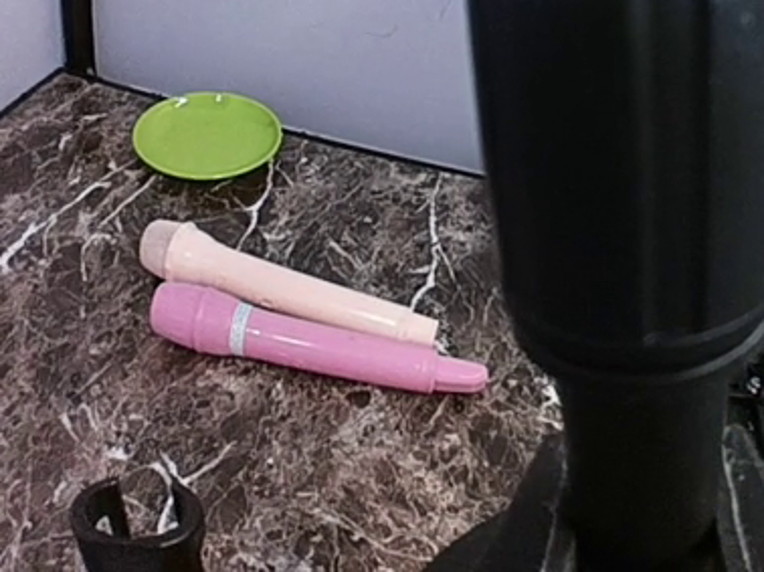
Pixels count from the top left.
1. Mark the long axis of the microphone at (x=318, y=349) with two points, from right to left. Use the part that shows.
(x=488, y=381) and (x=151, y=305)
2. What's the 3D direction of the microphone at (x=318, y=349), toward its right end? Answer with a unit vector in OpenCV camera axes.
(0.98, 0.19, 0.00)
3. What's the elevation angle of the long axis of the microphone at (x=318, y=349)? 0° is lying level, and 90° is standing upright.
5 degrees.
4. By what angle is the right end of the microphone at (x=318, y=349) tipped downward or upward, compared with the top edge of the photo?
13 degrees down.
